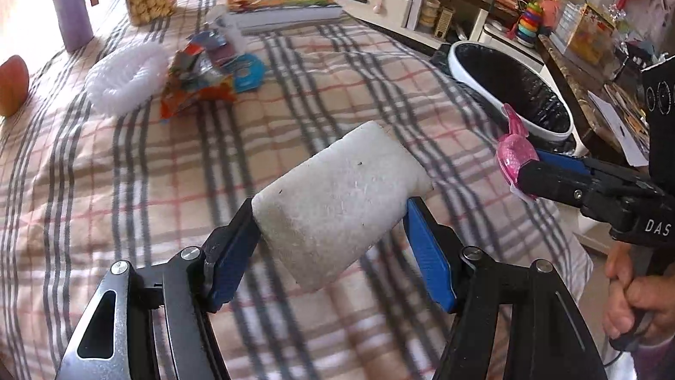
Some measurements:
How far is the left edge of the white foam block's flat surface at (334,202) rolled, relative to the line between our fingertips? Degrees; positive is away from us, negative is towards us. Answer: -7
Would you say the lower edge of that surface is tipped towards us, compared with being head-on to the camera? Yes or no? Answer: Yes.
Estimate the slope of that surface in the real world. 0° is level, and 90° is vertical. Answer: 9°.
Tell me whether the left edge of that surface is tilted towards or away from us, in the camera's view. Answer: Towards.
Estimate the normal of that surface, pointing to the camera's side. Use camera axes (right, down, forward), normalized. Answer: [0.17, -0.35, -0.92]
